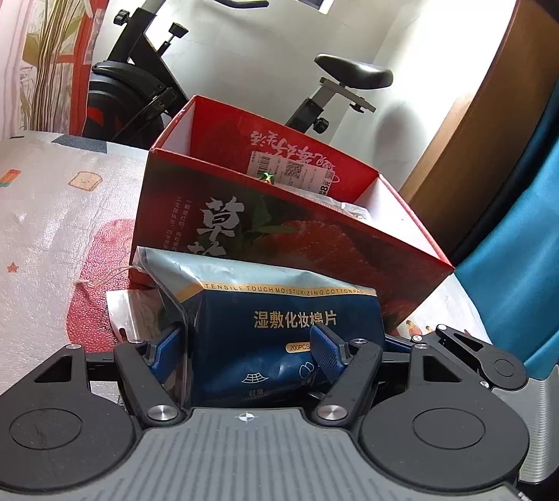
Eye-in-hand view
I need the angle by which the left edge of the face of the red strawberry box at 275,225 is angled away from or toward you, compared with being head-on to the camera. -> toward me by 7°
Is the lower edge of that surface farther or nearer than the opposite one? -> farther
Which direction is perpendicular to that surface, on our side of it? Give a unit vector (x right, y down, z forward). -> [0.11, 0.63, -0.77]
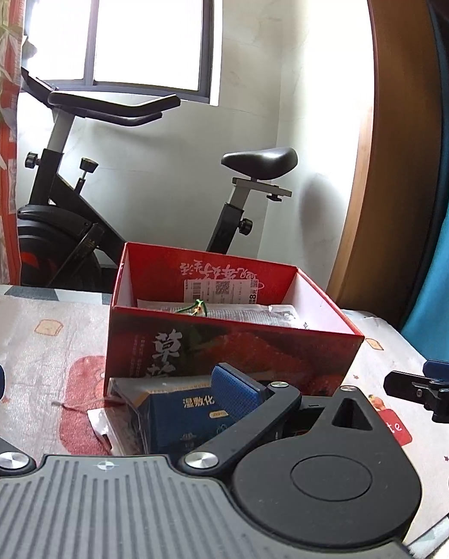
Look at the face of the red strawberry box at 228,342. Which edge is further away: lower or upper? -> the lower edge
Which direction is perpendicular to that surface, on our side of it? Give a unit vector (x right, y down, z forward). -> [0.20, 0.37, -0.91]
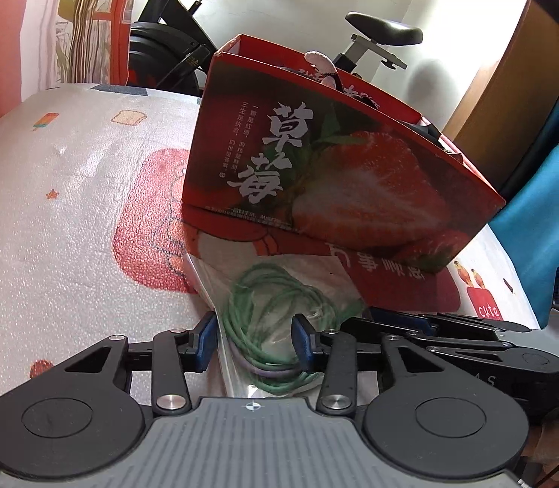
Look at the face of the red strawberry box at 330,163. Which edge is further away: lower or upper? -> the lower edge
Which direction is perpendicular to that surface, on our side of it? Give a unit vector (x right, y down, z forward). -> [0.03, 0.71, -0.70]
